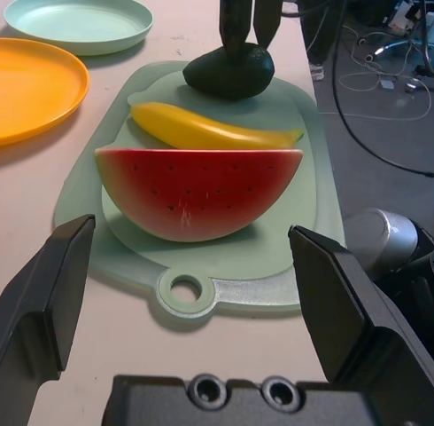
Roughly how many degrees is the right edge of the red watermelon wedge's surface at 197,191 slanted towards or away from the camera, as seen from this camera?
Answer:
17 degrees away from the camera
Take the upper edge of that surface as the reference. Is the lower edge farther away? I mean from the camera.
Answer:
yes
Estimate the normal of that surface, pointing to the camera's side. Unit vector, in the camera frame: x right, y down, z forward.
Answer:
[0.31, 0.42, -0.85]
